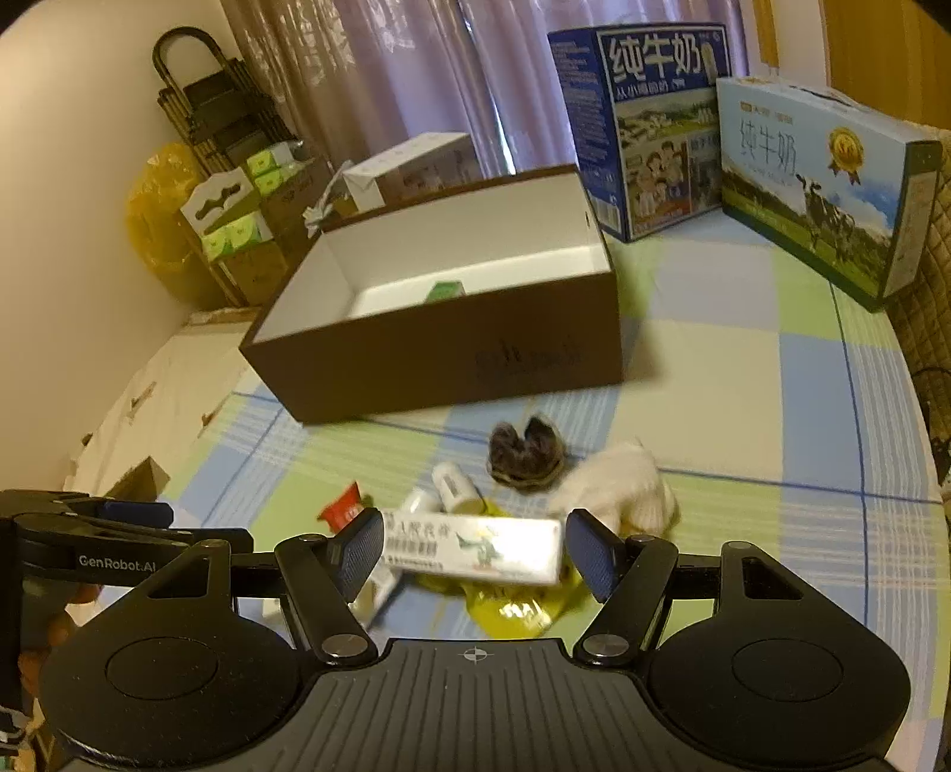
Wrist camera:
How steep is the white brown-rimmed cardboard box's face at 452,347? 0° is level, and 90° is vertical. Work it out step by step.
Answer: Normal (right, down, forward): x=-0.07, y=0.74, z=-0.67
Up: x=-0.28, y=-0.68, z=-0.68
Result: 89°
